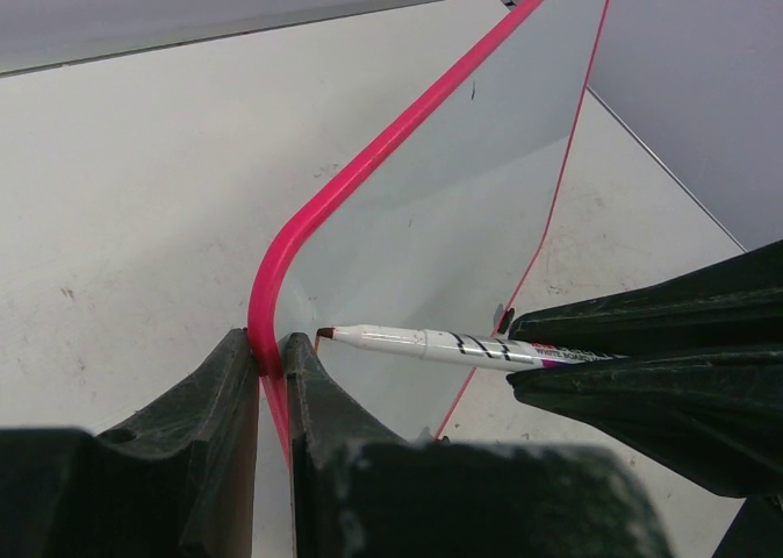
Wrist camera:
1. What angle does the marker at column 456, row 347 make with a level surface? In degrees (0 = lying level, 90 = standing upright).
14 deg
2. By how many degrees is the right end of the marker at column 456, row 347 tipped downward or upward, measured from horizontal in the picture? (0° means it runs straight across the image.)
6 deg down
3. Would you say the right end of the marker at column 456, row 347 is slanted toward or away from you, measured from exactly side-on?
away
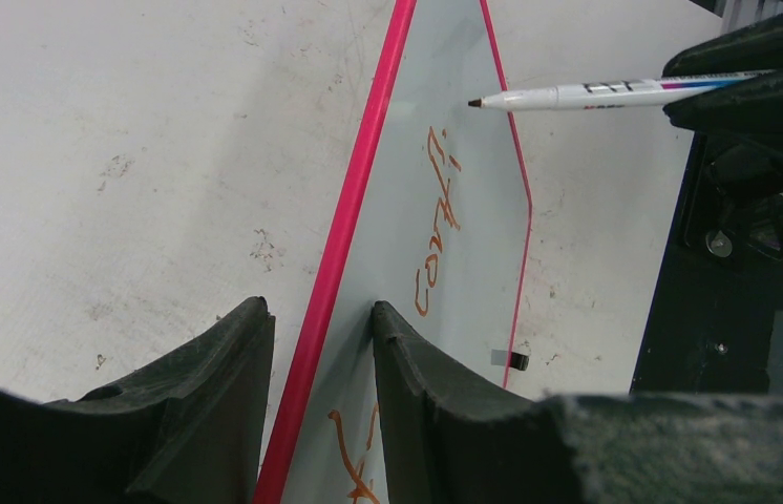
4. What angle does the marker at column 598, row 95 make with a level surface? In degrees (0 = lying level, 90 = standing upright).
21 deg
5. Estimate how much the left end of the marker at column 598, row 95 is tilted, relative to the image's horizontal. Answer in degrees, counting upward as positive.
-5
